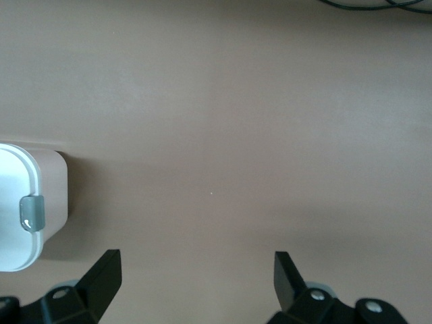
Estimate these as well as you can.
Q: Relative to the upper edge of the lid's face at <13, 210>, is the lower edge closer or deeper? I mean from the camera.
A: Deeper.
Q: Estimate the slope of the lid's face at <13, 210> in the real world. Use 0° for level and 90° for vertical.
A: 2 degrees.
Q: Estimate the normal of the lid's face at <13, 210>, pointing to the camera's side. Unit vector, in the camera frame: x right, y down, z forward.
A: [0.02, 0.09, -1.00]
